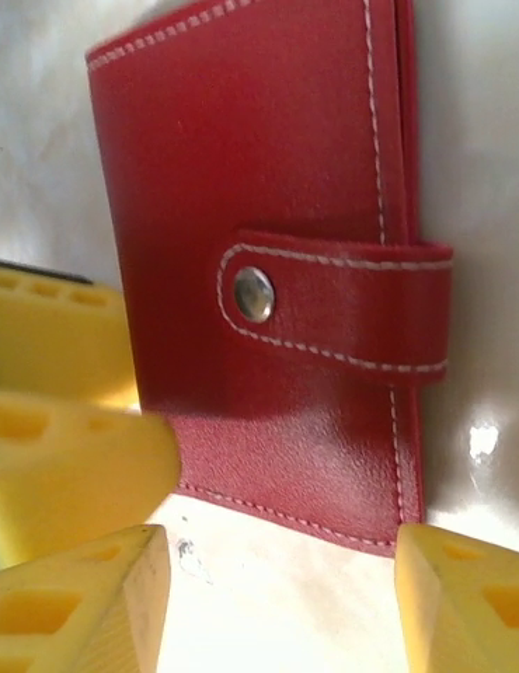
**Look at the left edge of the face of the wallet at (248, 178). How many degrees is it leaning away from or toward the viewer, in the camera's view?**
39 deg away from the viewer.

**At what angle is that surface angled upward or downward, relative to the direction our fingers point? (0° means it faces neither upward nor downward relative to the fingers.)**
7 deg upward.

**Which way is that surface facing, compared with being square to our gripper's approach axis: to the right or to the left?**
To the left.

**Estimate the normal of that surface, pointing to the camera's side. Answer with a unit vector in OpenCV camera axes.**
[-0.61, 0.25, -0.75]

